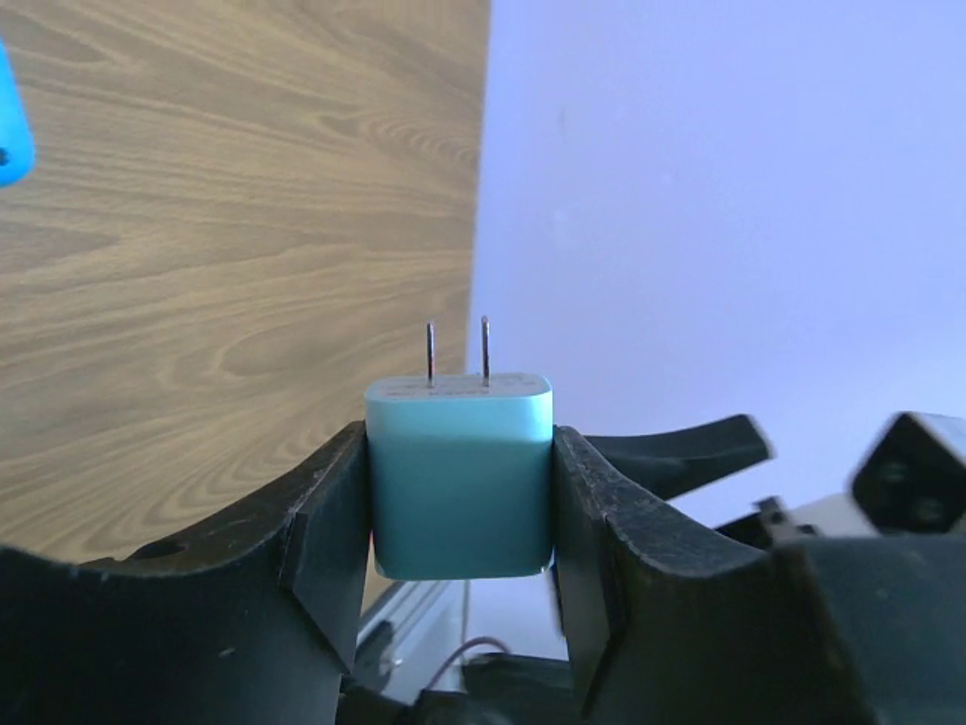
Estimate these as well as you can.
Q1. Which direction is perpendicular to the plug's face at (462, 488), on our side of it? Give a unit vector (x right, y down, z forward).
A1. x=0.02, y=0.14, z=-0.99

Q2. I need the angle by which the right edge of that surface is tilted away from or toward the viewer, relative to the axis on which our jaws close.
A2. 2° away

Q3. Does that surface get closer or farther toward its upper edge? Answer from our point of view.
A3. closer

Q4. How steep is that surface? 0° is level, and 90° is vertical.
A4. 68°

